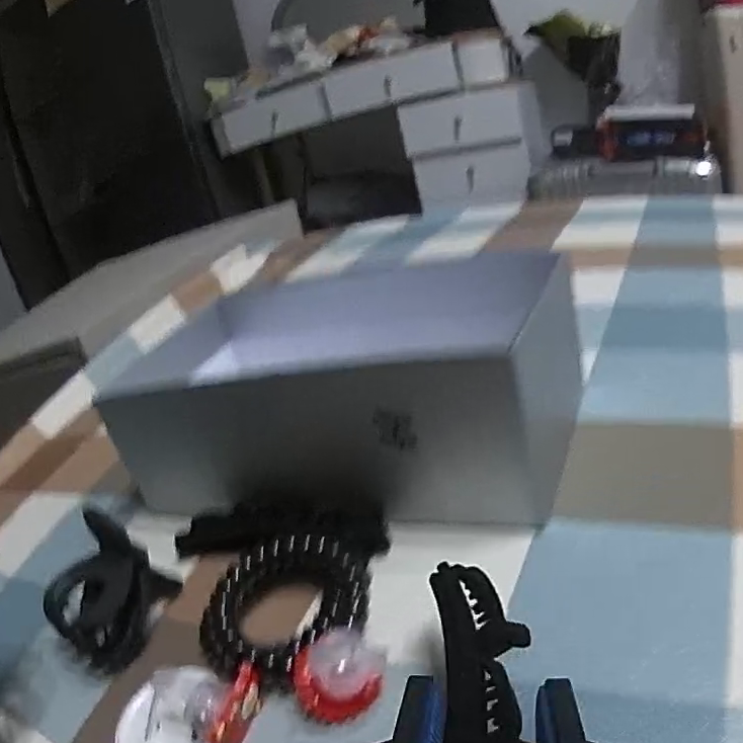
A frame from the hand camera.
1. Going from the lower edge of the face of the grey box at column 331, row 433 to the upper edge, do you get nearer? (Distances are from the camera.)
yes
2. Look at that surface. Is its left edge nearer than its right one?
no
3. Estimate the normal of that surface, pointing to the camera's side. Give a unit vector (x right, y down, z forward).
(-0.40, 0.46, -0.79)
